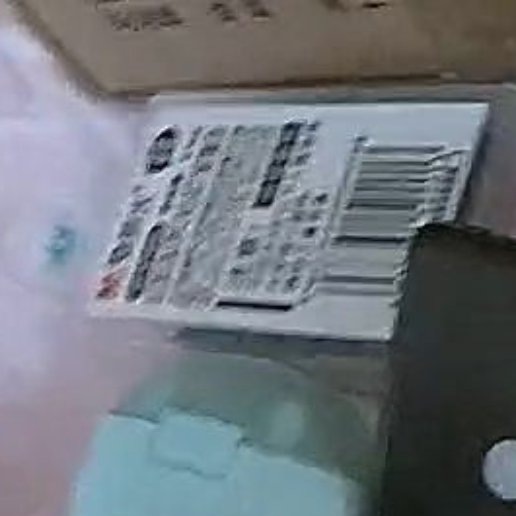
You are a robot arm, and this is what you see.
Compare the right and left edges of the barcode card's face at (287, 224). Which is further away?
The left edge.
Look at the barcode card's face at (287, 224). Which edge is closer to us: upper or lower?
The lower edge.
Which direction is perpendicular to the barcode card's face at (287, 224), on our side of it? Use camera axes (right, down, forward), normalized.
x=-0.53, y=-0.49, z=-0.69
